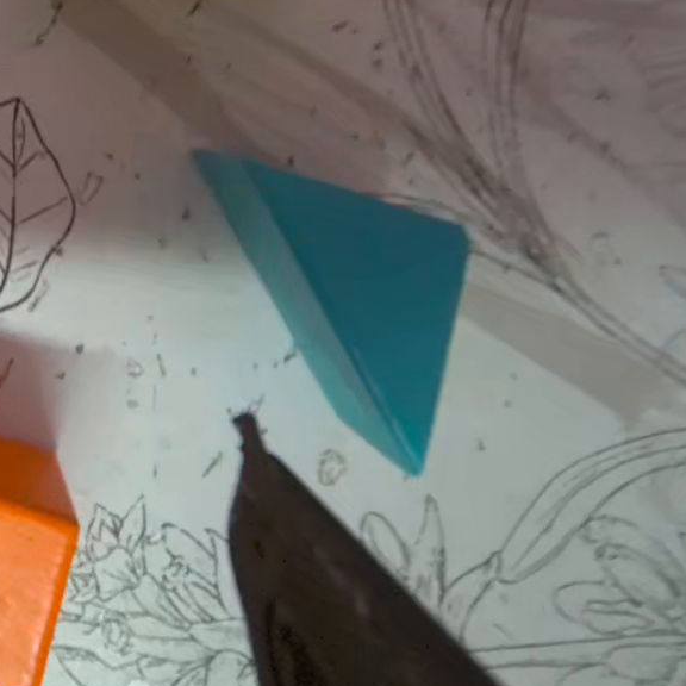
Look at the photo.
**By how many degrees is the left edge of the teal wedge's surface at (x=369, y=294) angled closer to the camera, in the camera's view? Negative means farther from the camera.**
26

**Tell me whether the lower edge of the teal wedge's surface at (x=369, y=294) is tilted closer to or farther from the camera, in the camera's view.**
farther

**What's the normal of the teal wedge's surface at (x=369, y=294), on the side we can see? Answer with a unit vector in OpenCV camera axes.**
(0.40, 0.22, -0.89)

